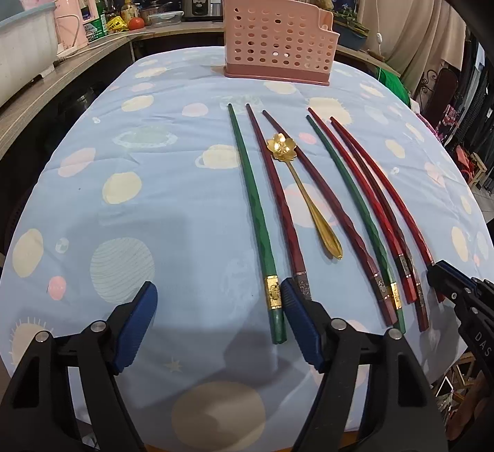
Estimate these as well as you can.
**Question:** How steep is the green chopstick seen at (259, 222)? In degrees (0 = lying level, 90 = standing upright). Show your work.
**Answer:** Ends: upper (229, 104); lower (280, 343)
Axis, lower to upper (right, down, forward): x=-0.15, y=-0.86, z=0.48
Up: x=0.09, y=-0.50, z=-0.86
Result: 0°

